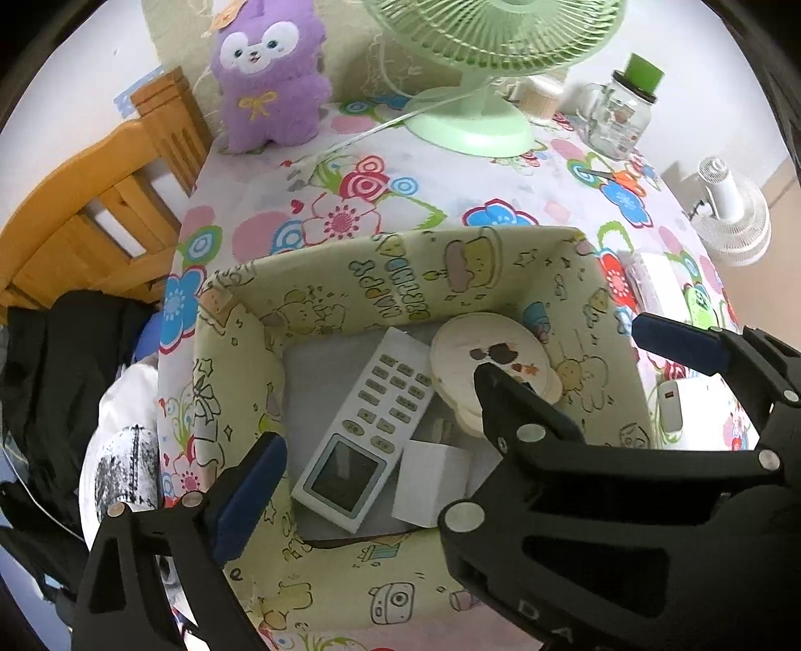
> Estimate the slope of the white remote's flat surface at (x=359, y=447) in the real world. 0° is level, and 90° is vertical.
0 degrees
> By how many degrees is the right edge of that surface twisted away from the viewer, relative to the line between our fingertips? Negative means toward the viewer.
1
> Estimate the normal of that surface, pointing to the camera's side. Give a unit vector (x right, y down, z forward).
x=0.02, y=-0.38, z=-0.92
